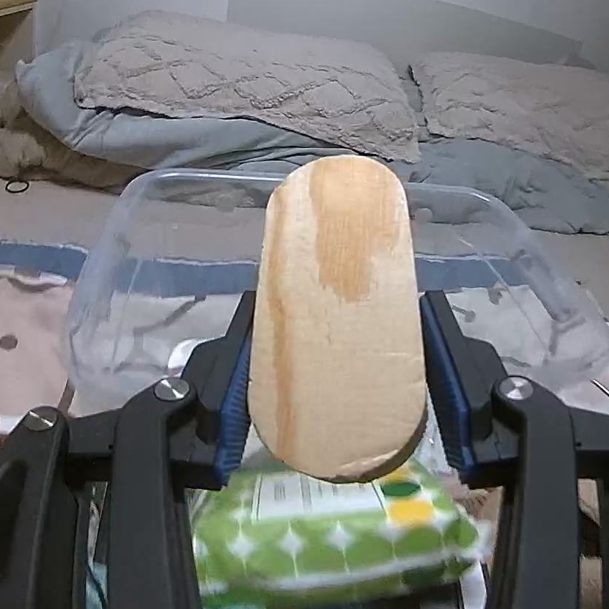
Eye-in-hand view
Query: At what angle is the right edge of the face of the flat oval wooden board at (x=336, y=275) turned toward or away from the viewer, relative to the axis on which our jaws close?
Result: Toward by 3 degrees.
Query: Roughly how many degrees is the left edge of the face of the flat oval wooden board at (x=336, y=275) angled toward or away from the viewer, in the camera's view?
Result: Away by 3 degrees.
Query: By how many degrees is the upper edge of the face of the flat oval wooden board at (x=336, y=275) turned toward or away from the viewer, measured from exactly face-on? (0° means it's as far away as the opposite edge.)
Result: Away by 28 degrees.
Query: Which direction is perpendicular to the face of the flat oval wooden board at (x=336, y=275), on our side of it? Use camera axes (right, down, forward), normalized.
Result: [-0.10, -0.41, -0.91]
